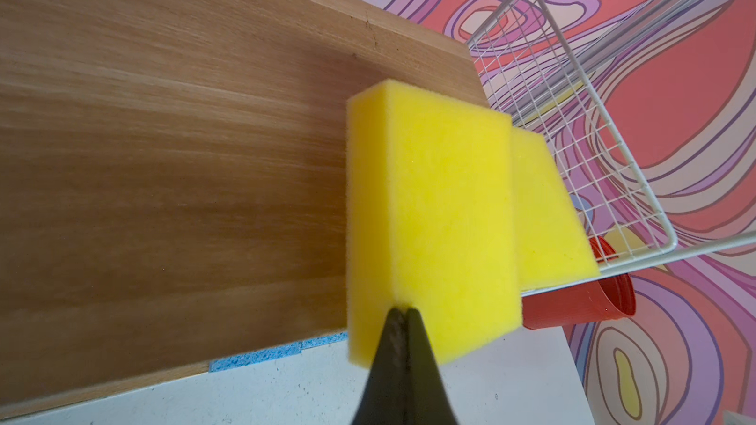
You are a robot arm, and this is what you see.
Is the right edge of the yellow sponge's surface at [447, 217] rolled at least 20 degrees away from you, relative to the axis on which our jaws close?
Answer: Yes
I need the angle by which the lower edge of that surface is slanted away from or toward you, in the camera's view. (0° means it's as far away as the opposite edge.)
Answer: 0 degrees
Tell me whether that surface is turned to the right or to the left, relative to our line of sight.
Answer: To the right
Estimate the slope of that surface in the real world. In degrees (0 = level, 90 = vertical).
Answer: 20 degrees
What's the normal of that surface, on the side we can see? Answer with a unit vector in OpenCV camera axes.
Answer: [0.51, 0.00, -0.86]
